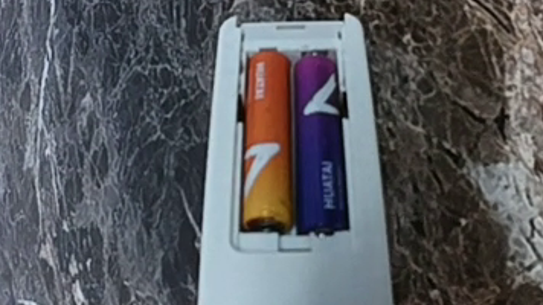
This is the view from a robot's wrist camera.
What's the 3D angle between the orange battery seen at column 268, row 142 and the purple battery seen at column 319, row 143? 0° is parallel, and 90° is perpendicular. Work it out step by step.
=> Ends: lower column 269, row 232; upper column 267, row 52
Axis, upper to lower (right, down, forward): [0.02, 0.86, -0.52]
Other ends: upper column 316, row 54; lower column 322, row 233
Other axis, lower to upper: [0.02, -0.86, 0.51]
Result: 2 degrees.
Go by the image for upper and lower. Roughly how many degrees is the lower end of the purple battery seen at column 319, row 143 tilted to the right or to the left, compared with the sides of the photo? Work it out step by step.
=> Ends: lower column 322, row 233; upper column 316, row 54
Result: 2 degrees to the right.
